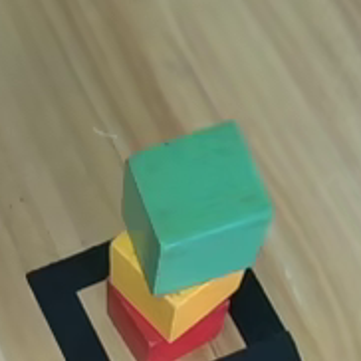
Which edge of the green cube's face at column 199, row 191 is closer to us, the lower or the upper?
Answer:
Lower.
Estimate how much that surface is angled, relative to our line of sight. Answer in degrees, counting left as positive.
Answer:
-4
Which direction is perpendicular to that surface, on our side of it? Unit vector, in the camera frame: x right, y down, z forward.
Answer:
x=0.04, y=-0.53, z=-0.85
